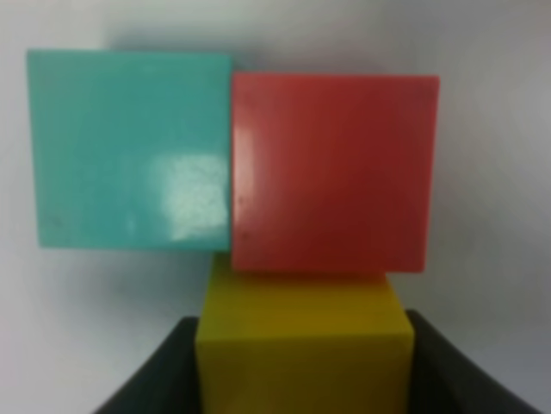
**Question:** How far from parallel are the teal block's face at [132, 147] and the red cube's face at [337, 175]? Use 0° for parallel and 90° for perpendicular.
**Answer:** 1°

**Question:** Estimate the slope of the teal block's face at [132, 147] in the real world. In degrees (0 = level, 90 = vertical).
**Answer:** 2°

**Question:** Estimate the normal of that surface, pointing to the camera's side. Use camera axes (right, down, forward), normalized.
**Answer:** [-0.01, 0.15, -0.99]

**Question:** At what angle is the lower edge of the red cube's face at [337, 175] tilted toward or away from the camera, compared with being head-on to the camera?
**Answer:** 6° away

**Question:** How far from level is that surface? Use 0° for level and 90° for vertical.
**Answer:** 1°

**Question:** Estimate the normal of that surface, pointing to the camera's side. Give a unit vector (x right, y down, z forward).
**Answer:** [-0.02, 0.17, -0.99]

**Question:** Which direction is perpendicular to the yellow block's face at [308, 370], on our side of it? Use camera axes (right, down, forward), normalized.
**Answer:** [0.06, 0.26, -0.96]

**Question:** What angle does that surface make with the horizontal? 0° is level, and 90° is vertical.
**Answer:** 8°

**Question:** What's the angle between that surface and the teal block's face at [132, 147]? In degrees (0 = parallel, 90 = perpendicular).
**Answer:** 8°

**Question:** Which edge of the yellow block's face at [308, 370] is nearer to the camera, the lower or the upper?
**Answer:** Upper

